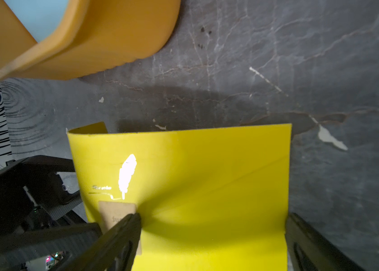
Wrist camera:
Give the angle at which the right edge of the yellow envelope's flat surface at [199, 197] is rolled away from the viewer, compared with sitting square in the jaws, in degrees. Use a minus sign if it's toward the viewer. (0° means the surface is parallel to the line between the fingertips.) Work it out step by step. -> Normal (right, down, forward): x=-0.19, y=0.14, z=-0.97
Line between the fingertips: x=0.99, y=0.01, z=-0.16
Result: -2
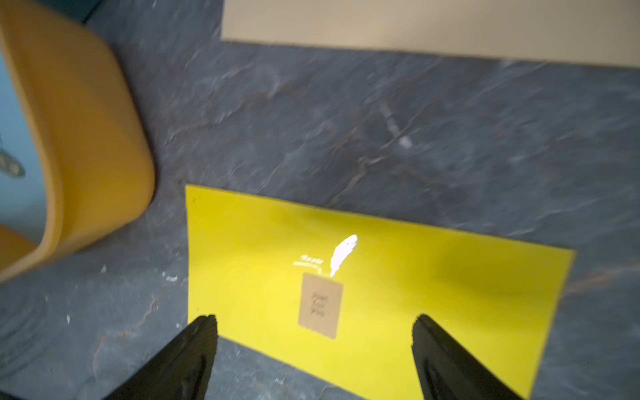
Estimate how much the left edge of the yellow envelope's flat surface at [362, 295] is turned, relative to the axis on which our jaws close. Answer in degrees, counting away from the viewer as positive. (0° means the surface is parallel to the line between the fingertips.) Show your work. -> Normal (right, down, forward): x=-0.33, y=0.16, z=-0.93
Line between the fingertips: x=1.00, y=0.01, z=0.02
Result: 20
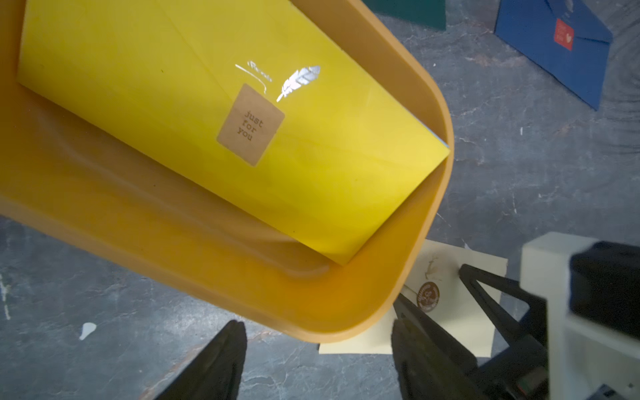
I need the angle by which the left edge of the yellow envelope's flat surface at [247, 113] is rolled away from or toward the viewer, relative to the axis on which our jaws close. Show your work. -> Normal (right, down, forward): x=0.12, y=0.36, z=-0.92
Line between the fingertips: x=1.00, y=0.00, z=0.01
Result: 6 degrees toward
